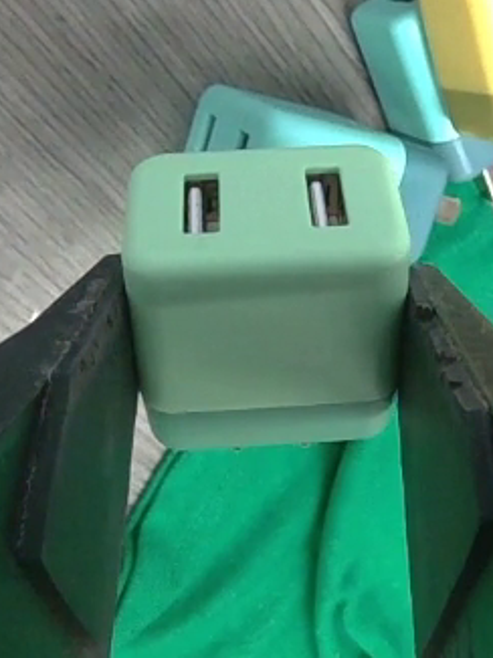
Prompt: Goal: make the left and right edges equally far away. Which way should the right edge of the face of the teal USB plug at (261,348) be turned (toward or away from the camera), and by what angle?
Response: Turn it 4 degrees toward the camera

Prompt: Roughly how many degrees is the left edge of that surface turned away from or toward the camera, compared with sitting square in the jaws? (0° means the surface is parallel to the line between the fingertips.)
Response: 3 degrees toward the camera

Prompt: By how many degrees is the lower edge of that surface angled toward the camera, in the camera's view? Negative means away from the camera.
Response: -48

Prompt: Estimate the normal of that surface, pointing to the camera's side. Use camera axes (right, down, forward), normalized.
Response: x=0.03, y=0.73, z=-0.68

